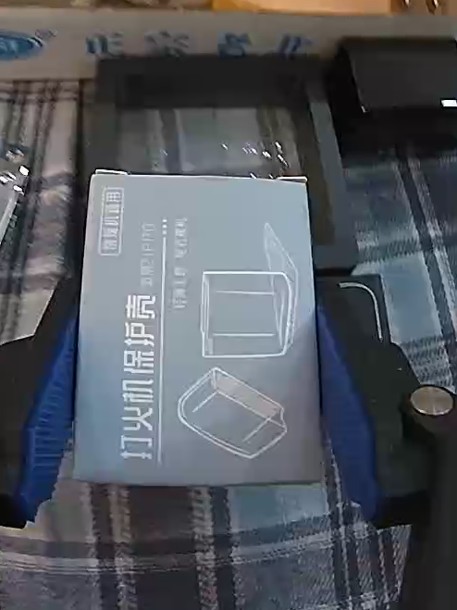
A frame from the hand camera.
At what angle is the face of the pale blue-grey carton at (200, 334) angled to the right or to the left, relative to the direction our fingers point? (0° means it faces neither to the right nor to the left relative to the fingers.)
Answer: 3 degrees right
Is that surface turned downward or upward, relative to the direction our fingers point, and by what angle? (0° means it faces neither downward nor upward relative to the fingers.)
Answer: 42 degrees up
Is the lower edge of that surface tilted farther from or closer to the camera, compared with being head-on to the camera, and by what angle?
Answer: 7 degrees closer
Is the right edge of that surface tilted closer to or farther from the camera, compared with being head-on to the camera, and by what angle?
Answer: 3 degrees farther
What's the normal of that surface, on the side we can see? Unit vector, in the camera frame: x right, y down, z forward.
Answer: x=0.10, y=-0.18, z=-0.98
